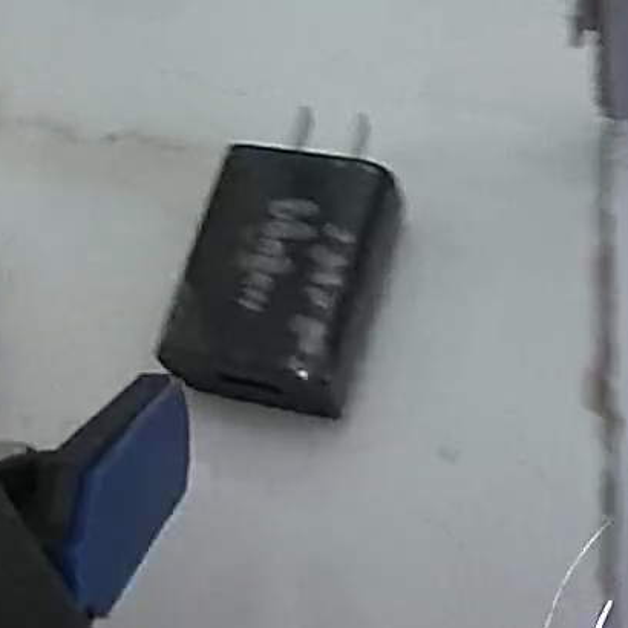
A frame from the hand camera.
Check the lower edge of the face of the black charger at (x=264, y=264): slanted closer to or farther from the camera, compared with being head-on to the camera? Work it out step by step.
Normal (right, down, forward): (-0.23, -0.41, -0.88)
Result: closer to the camera
